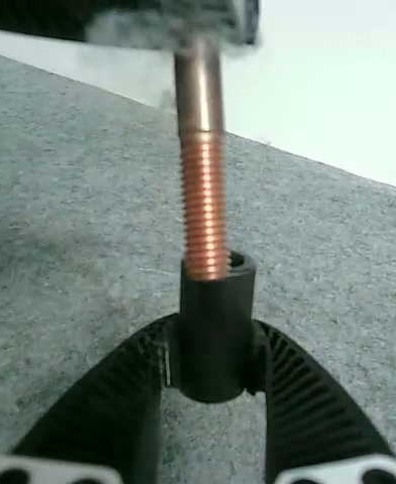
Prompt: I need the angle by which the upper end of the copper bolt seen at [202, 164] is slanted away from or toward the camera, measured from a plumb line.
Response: 38° away.

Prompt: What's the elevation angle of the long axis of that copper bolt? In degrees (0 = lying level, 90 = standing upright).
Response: 51°.

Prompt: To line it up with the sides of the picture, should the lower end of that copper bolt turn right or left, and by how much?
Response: Turn it 2° left.

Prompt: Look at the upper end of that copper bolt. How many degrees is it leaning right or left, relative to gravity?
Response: 9° left.

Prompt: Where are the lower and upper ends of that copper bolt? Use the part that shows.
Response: [206, 280] and [197, 36]

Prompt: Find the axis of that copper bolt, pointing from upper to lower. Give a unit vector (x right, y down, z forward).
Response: x=0.04, y=1.00, z=-0.01

